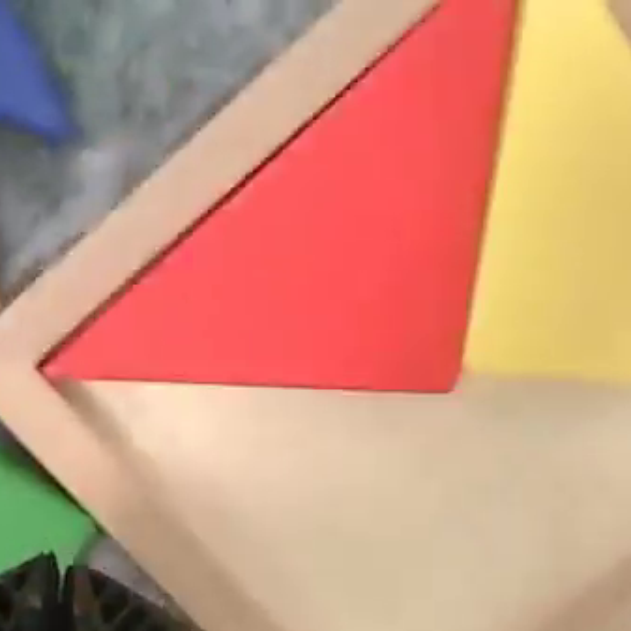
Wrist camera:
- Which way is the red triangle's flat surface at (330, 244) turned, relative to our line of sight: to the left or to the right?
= Right
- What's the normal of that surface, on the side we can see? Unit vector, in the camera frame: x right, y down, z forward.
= x=0.27, y=0.06, z=-0.96
